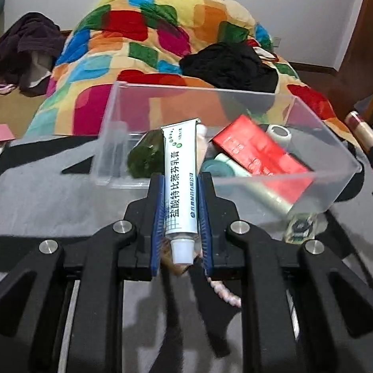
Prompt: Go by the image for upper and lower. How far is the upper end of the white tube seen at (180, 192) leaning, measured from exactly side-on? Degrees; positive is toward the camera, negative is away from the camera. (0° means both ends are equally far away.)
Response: -20

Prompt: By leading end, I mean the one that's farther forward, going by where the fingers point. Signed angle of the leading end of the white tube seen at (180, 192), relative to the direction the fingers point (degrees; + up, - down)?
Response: 39

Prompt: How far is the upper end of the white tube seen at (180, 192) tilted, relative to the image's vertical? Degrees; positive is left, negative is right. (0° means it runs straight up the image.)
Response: 1

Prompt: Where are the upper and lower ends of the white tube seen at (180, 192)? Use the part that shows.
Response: (179, 119) and (182, 264)

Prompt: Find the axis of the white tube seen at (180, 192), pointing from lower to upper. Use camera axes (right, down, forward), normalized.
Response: x=-0.03, y=-0.94, z=0.33

